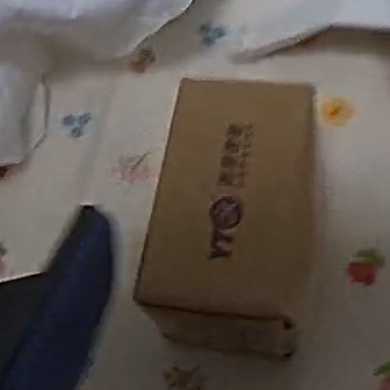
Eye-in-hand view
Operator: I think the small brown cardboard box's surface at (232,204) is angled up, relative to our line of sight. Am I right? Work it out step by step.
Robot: Normal (right, down, forward): [-0.15, -0.41, -0.90]
Result: yes
